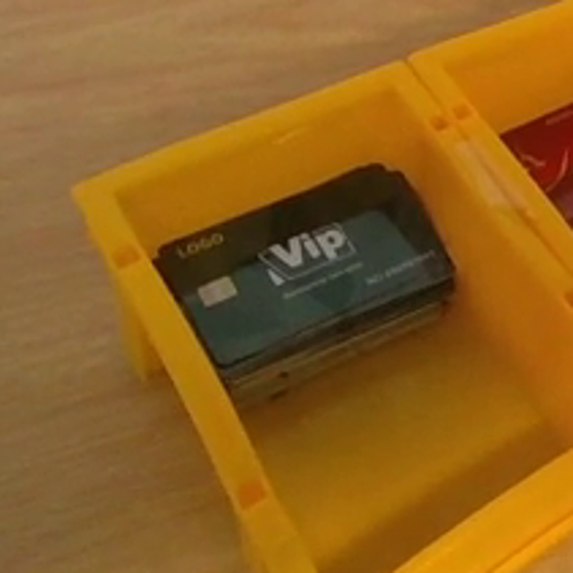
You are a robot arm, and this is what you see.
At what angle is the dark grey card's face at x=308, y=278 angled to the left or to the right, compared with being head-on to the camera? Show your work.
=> Normal (right, down, forward): [-0.01, -0.47, -0.88]
Result: 0 deg
